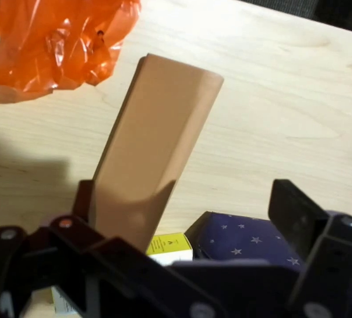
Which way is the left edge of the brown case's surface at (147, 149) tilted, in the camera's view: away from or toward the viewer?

Away

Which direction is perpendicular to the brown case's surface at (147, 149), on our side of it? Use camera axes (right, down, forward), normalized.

x=-0.54, y=-0.09, z=-0.83

